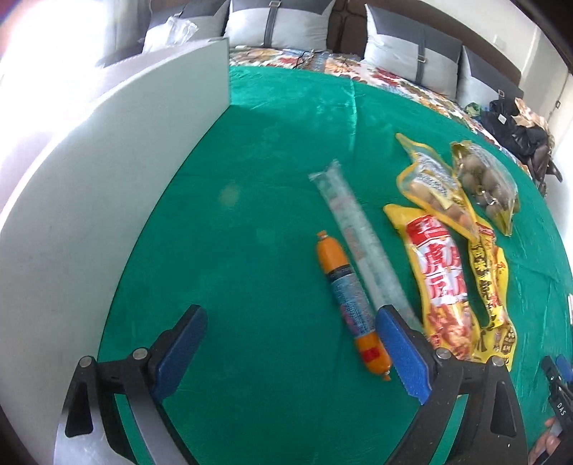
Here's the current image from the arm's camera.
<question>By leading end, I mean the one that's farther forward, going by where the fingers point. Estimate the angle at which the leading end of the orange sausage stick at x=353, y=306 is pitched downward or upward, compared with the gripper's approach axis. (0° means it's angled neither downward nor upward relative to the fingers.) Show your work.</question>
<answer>Ends: upper x=320, y=232; lower x=383, y=382
Axis, lower to upper (right, down, forward): x=-0.32, y=-0.81, z=0.49
Fingers: x=0.00, y=-0.21, z=0.98
Result: 47° up</answer>
